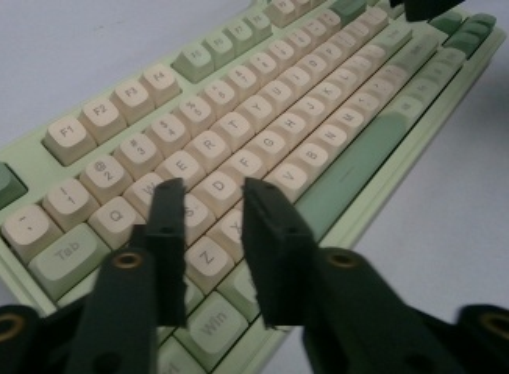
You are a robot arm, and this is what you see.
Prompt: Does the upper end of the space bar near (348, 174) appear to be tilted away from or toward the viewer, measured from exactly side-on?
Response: Away

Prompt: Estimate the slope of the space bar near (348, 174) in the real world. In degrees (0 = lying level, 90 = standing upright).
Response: 0 deg

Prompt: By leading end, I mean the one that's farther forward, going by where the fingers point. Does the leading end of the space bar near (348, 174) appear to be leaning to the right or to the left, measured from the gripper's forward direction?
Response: Right

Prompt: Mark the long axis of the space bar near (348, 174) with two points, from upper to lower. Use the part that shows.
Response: (401, 115) and (300, 226)

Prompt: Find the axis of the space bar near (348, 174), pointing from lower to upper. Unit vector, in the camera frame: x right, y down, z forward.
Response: (0.60, -0.56, 0.57)

